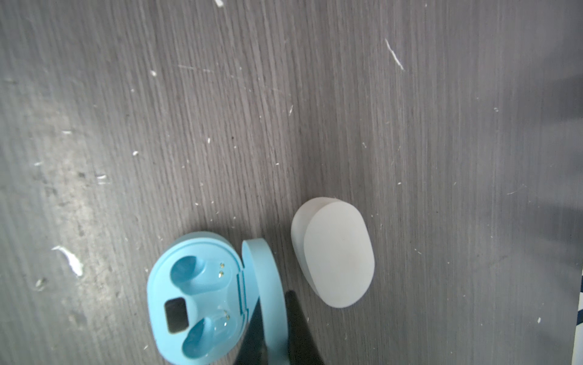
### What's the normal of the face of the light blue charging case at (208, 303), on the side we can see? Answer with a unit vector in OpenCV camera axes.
x=0.42, y=0.08, z=-0.90

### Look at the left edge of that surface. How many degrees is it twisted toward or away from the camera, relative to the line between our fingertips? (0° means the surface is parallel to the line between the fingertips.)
21 degrees toward

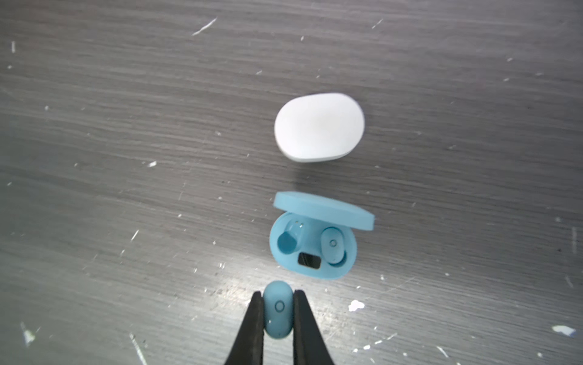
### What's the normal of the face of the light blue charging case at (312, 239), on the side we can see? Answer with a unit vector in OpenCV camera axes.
x=-0.08, y=-0.04, z=-1.00

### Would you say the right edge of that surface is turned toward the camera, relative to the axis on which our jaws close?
yes

